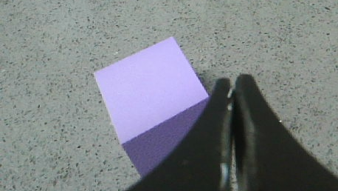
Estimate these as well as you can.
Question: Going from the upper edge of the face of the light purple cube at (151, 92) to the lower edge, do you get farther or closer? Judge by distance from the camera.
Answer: Closer

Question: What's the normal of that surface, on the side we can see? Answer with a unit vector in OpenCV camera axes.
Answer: (-0.15, -0.48, -0.87)

